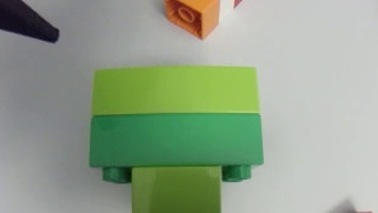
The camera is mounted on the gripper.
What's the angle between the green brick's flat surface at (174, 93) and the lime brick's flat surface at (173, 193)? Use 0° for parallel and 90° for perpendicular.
1 deg.
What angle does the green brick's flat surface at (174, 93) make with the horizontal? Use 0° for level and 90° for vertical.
5 deg.
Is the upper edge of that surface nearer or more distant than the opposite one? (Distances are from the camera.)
More distant.
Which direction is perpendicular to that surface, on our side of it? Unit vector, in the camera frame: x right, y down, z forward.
(0.02, -0.31, -0.95)
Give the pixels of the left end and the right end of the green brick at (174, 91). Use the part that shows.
(91, 96) and (258, 90)
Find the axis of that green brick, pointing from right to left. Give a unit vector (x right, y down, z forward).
(-1.00, 0.03, -0.03)
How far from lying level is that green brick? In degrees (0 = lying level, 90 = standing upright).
3 deg.
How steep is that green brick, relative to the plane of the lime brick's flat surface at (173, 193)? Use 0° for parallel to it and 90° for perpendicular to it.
1 deg.
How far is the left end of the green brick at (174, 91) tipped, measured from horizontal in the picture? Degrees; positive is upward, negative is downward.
-2
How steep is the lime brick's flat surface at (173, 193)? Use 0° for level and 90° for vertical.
5 deg.
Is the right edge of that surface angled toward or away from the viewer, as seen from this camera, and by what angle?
3 deg toward the viewer.
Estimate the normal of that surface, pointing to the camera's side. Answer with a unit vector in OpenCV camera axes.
(0.00, -0.29, -0.96)
